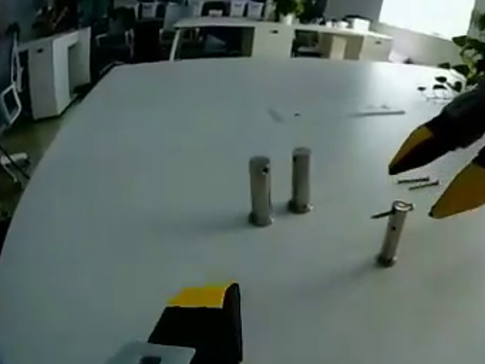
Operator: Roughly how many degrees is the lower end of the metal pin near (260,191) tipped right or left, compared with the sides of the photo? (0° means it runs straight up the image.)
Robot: Right by 3°.
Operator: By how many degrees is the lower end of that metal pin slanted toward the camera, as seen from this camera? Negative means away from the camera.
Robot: -34
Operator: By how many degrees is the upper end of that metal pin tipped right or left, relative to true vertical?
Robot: 0°.
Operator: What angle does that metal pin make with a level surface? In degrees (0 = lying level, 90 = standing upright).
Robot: 89°.
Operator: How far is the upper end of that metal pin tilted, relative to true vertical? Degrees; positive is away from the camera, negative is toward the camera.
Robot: 1
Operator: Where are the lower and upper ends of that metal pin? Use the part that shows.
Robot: (262,225) and (259,157)
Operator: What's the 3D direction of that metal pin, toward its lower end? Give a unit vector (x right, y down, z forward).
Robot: (0.05, 0.85, 0.52)
